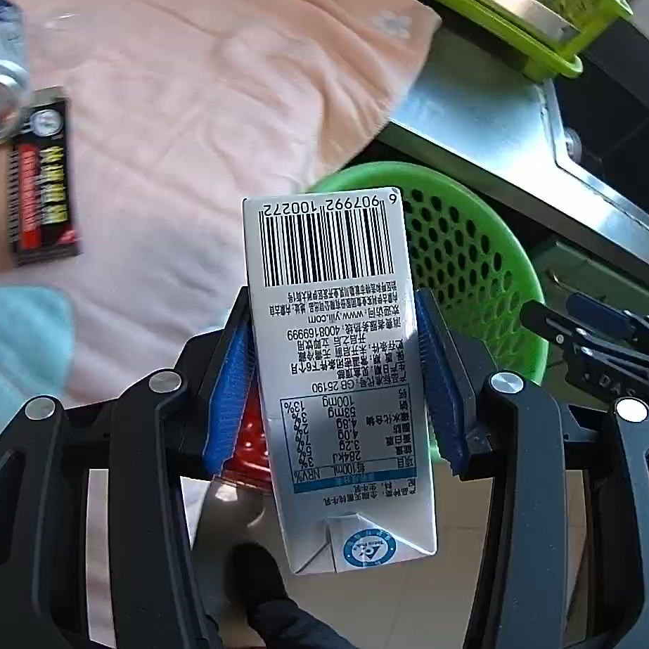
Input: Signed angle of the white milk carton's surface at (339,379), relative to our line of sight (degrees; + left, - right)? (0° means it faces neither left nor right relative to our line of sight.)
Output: -6
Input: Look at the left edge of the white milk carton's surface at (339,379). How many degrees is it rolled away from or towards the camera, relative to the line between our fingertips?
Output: Towards by 4°
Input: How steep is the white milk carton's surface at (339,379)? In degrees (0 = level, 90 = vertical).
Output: 23°
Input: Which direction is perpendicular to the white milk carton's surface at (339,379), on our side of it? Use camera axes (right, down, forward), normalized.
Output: [0.06, 0.00, -1.00]
